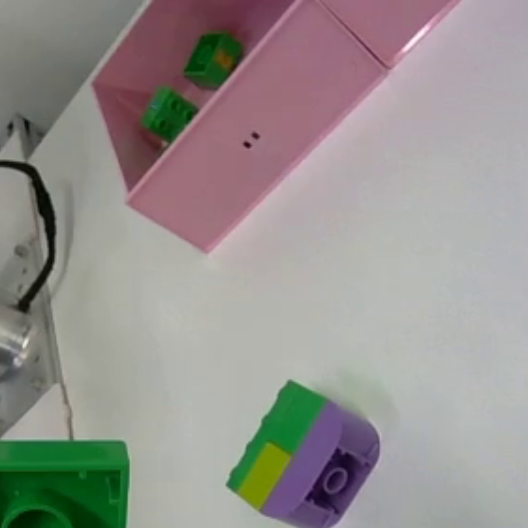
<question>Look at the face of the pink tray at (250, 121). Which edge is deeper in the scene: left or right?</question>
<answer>Right.</answer>
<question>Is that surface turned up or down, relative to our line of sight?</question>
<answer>Down.</answer>
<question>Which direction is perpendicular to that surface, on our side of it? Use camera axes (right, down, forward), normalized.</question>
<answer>[0.32, 0.58, -0.74]</answer>
